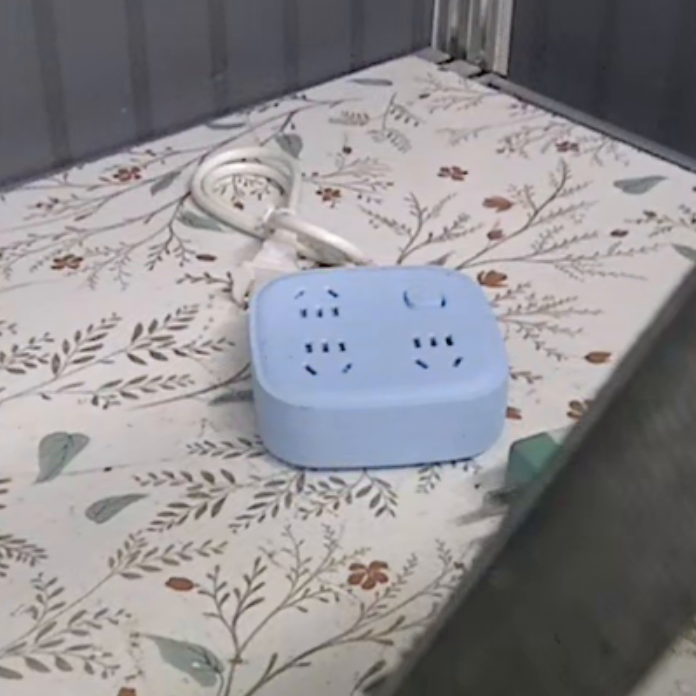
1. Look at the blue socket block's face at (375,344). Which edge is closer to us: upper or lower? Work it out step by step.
Normal (right, down, forward): (0.01, -0.84, -0.54)
Result: the lower edge
